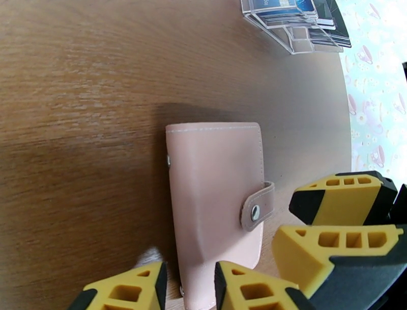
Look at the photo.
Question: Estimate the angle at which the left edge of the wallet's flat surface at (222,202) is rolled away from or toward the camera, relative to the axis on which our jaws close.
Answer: toward by 40°

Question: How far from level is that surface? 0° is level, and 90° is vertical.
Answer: 3°

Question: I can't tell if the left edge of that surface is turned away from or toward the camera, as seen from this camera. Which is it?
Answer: toward

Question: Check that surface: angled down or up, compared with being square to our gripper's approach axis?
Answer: up

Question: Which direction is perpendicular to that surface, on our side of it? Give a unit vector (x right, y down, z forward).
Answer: x=0.68, y=0.05, z=-0.73

